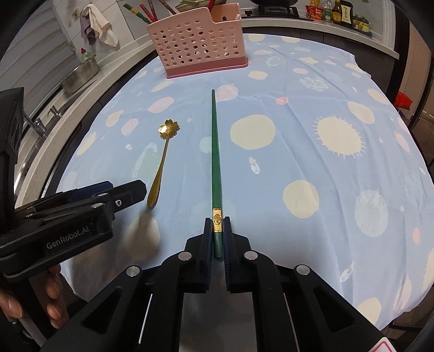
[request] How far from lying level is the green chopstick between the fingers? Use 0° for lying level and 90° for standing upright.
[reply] 3 deg.
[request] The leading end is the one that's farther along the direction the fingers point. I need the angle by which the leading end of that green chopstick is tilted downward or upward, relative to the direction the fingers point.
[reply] Up by 42 deg.
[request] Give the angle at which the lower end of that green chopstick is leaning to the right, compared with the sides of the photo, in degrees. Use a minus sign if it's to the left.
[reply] 2
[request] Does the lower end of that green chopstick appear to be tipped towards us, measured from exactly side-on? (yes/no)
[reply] Yes.
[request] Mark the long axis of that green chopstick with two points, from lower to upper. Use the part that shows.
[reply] 219,260 and 213,89
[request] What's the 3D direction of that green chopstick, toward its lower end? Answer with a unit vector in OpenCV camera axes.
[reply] (0.03, 0.82, -0.57)
